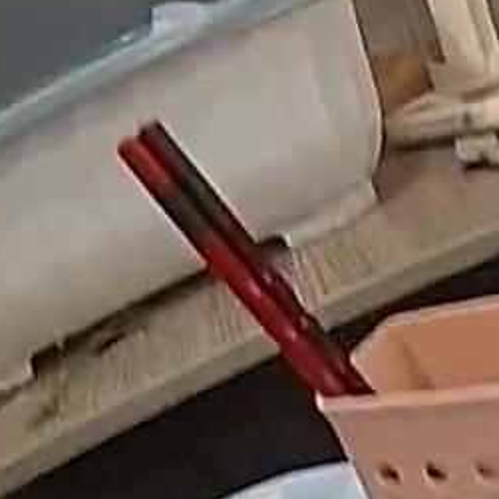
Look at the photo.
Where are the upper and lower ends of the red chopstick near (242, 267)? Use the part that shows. (133, 130) and (354, 404)
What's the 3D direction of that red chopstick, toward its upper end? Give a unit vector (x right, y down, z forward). [-0.63, -0.77, -0.12]
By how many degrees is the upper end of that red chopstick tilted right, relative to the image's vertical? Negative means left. -39
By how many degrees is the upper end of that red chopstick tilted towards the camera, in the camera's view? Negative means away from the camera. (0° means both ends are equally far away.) 8
